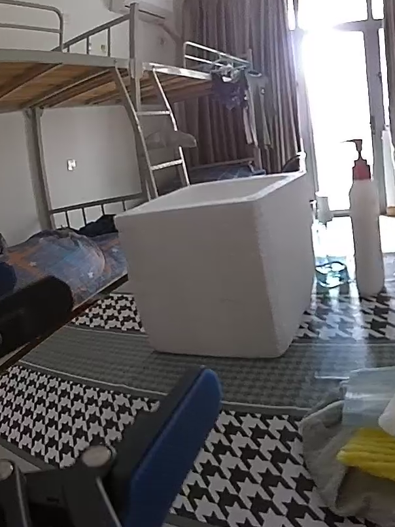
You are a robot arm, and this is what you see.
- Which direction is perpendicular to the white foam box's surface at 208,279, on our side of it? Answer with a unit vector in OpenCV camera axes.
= (-0.47, 0.35, -0.81)
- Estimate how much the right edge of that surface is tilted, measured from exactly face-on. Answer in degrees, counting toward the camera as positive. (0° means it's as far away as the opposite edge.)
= 29
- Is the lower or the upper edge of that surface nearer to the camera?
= Upper
